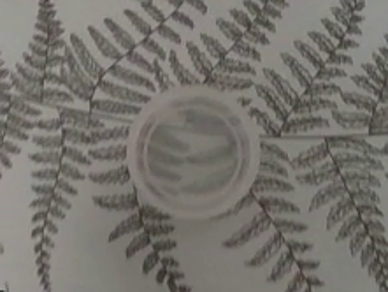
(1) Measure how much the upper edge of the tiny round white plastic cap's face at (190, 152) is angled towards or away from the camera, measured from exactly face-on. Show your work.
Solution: Normal (right, down, forward): (0.02, -0.08, -1.00)
Result: 4° away from the camera
